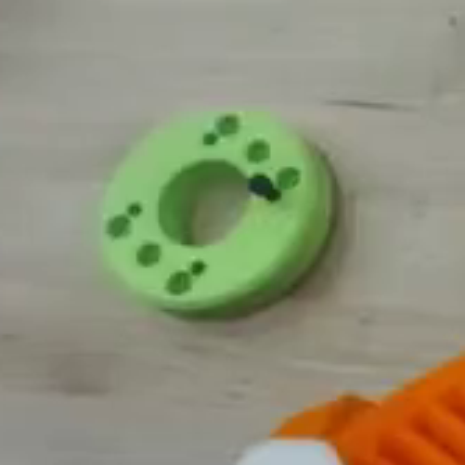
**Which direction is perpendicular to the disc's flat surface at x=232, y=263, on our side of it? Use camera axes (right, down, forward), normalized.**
(-0.50, -0.36, -0.79)

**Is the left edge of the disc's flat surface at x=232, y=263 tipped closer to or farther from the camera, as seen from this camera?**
Farther

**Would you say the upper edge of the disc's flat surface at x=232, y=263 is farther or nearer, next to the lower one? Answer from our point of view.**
Farther

